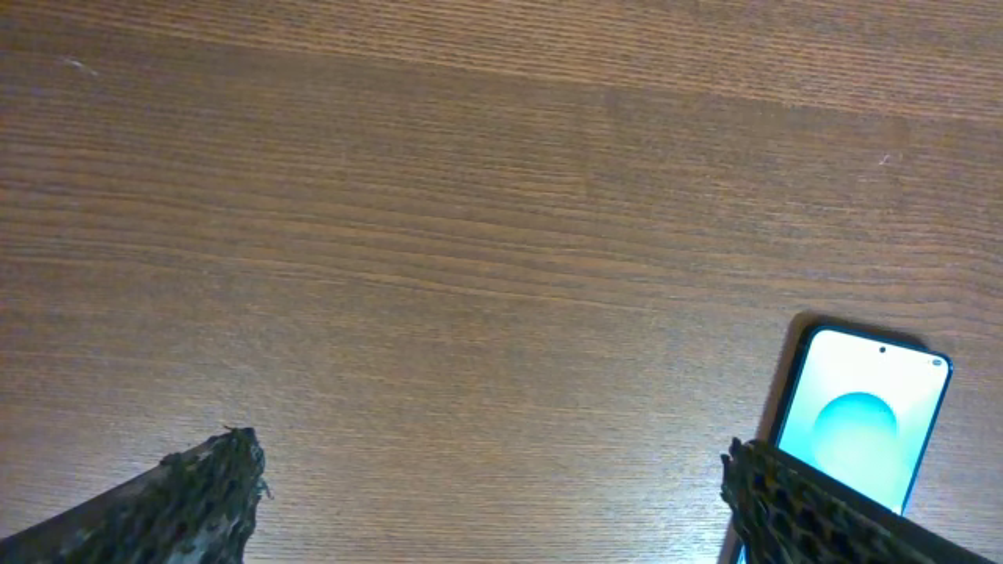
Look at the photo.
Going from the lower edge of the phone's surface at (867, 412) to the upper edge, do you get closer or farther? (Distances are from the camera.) Closer.
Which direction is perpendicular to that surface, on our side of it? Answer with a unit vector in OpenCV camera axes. (0.01, 0.10, -0.99)
